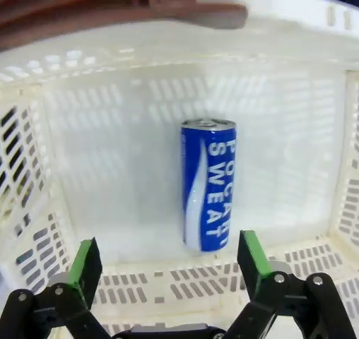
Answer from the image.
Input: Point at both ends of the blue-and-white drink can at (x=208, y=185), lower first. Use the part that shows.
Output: (x=204, y=252) and (x=209, y=118)
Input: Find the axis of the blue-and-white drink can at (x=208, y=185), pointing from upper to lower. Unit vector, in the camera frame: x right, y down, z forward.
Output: x=0.02, y=0.92, z=0.39
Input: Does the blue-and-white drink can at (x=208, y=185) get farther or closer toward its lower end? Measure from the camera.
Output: farther
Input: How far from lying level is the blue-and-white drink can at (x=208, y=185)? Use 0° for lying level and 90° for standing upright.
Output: 3 deg
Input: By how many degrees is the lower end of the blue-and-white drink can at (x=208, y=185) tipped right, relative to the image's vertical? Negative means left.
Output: -2
